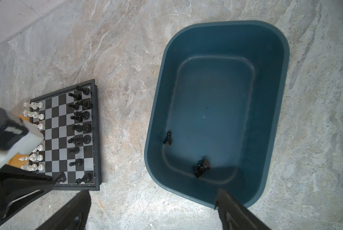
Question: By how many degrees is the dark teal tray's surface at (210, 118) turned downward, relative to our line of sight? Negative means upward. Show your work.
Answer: Normal (right, down, forward): x=-0.20, y=-0.16, z=-0.97
Result: -8

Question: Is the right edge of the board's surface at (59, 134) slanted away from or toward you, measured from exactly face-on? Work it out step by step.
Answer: Normal (right, down, forward): x=-0.18, y=-0.15, z=-0.97
Result: toward

